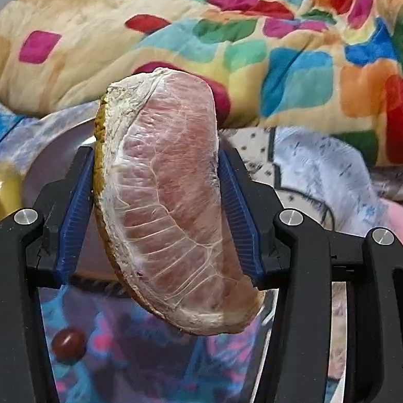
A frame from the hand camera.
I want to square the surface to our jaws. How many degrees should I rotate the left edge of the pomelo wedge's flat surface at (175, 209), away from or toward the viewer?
turn it 19 degrees away from the viewer
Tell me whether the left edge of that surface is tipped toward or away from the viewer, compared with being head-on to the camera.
toward the viewer
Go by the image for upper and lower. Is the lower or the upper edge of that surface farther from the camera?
the upper edge
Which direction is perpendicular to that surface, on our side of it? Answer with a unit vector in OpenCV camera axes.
[0.45, -0.20, -0.87]
